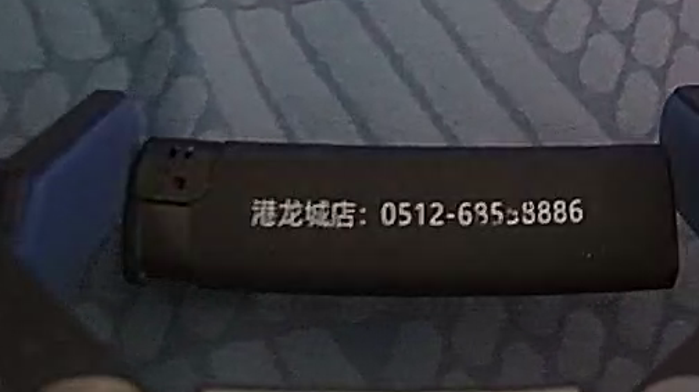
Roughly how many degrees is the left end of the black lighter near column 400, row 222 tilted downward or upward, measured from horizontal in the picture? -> 0°
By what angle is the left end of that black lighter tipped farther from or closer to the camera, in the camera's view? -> Closer to the camera by 3°
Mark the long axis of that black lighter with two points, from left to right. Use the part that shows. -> column 122, row 213 and column 678, row 213
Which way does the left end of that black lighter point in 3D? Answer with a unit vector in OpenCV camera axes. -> x=-1.00, y=-0.01, z=0.01
